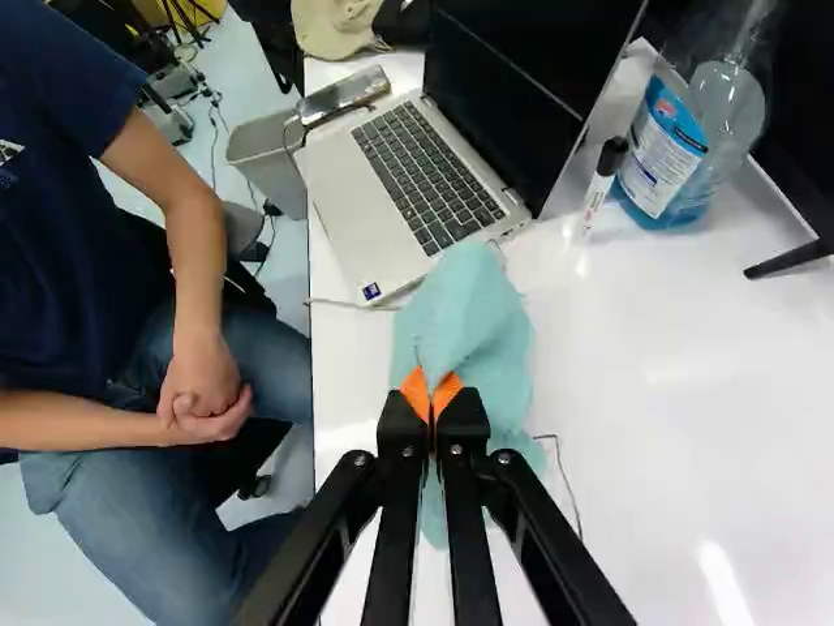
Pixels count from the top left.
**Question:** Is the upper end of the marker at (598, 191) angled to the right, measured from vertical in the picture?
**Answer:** yes

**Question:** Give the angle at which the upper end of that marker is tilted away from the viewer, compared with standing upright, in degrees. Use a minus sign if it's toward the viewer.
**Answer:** 1

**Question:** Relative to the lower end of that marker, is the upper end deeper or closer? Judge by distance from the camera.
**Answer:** closer

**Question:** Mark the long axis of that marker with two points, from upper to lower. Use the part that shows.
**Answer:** (619, 137) and (579, 238)

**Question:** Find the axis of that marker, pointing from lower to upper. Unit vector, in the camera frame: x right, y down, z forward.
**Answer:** x=-0.20, y=-0.45, z=-0.87

